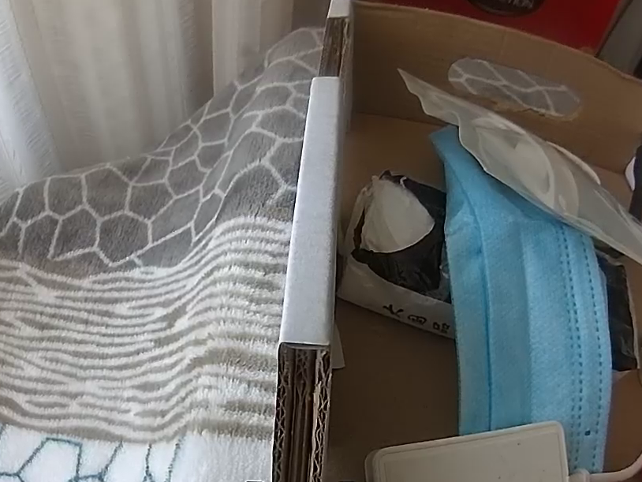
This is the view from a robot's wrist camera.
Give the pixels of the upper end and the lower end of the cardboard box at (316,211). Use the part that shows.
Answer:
(329,74) and (302,349)
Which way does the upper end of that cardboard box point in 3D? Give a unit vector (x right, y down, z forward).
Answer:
[0.06, -0.75, 0.66]
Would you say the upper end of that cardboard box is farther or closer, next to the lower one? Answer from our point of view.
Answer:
farther
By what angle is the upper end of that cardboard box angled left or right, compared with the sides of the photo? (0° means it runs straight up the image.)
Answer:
6° right
